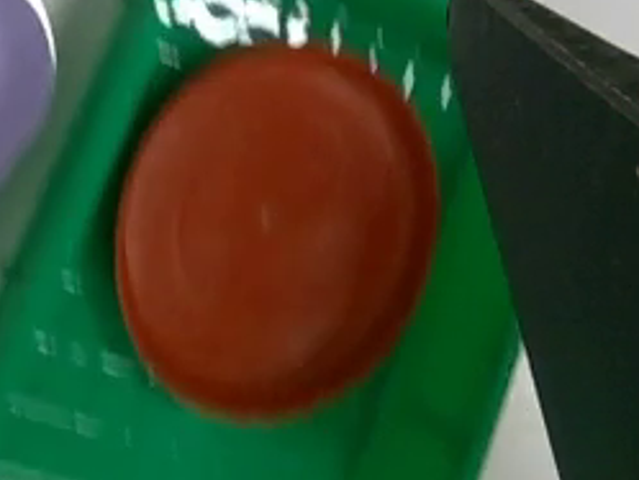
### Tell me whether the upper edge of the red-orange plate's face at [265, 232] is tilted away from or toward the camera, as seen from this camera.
Toward the camera.

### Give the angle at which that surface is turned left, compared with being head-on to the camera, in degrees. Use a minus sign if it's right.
-31

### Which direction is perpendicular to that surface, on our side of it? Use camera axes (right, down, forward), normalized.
(0.54, 0.25, -0.81)

